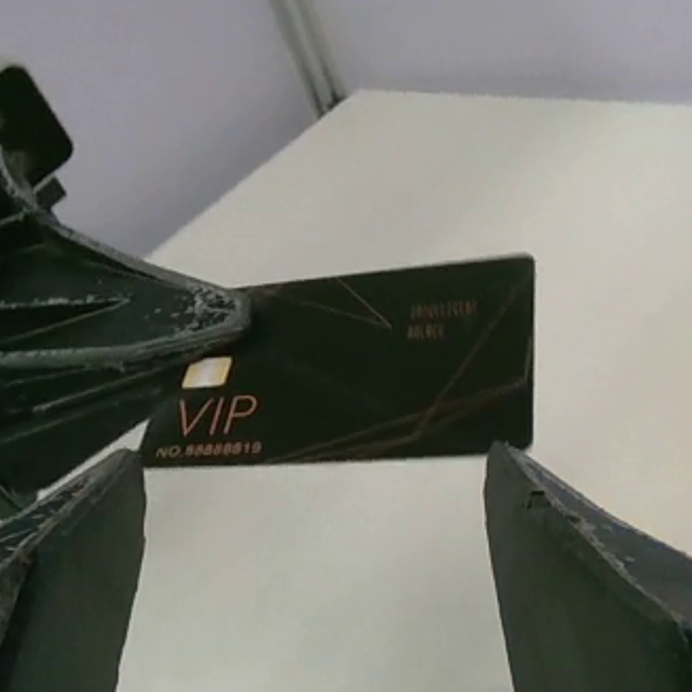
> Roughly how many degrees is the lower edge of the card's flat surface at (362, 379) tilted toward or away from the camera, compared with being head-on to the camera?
37° toward.
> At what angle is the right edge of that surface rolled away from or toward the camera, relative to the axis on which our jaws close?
19° toward.
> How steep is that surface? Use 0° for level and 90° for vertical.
12°.
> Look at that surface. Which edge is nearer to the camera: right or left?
Right.
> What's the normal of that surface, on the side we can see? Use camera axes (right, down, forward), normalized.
x=-0.31, y=-0.60, z=-0.74
